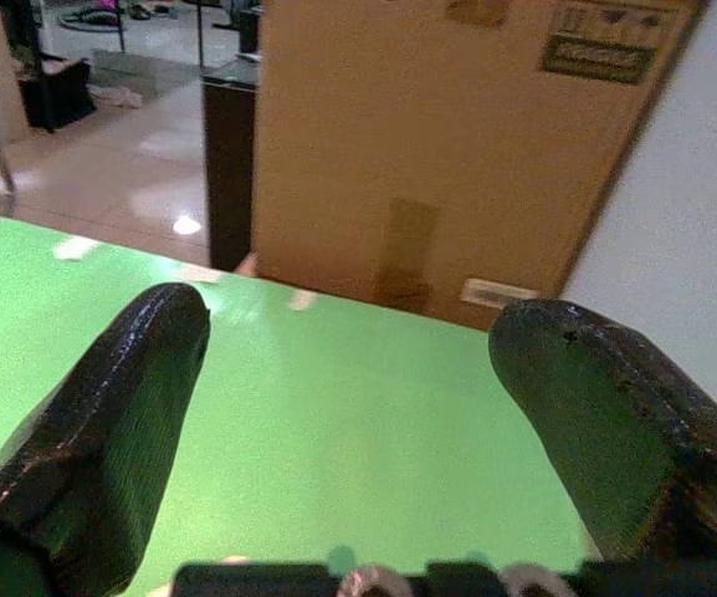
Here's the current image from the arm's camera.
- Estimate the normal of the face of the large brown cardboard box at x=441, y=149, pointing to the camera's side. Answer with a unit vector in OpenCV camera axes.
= x=-0.18, y=0.55, z=-0.81
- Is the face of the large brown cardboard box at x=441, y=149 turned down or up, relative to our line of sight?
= Down.
